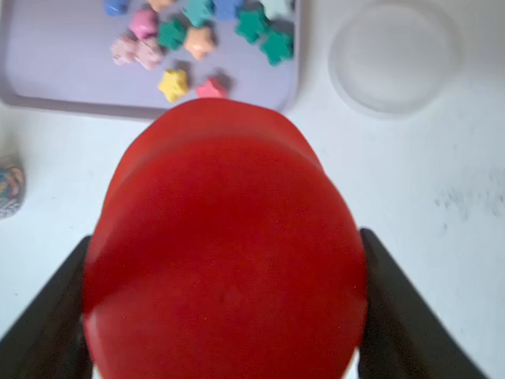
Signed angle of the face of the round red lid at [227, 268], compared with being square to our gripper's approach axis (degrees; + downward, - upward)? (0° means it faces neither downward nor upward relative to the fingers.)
-30
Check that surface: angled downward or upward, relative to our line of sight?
Downward
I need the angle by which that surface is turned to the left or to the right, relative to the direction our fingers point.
To the right by 6°
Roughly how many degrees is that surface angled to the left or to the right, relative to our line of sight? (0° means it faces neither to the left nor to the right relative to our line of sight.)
To the right by 7°
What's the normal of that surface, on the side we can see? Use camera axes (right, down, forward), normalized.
[0.18, 0.27, -0.95]
